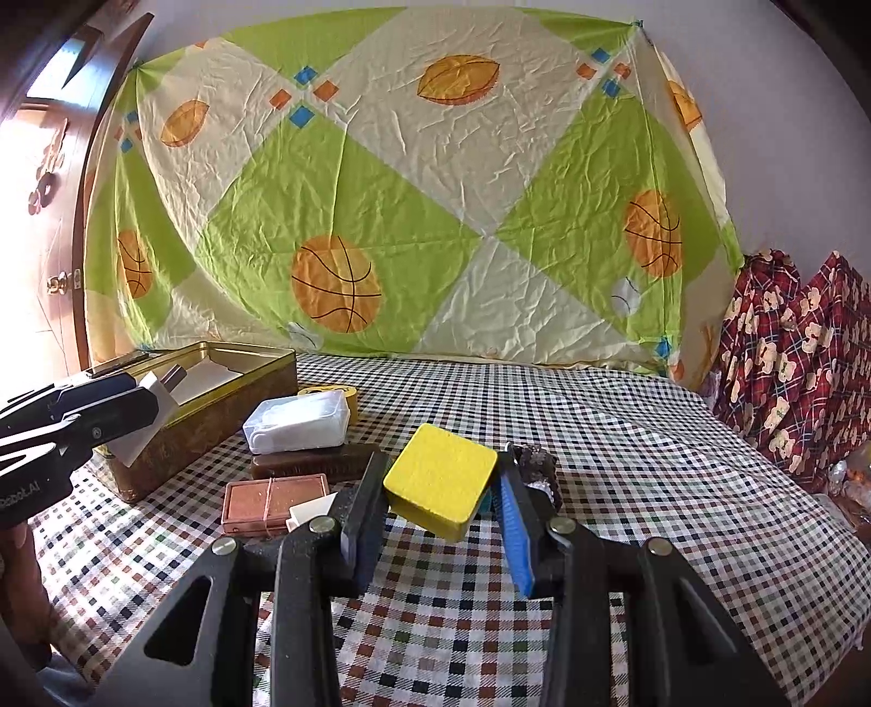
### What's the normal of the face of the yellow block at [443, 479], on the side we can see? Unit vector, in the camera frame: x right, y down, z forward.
[0.01, -0.70, -0.72]

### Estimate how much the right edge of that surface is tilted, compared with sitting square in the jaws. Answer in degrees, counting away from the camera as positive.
1

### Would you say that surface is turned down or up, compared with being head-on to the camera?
up

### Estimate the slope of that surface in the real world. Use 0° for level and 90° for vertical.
31°

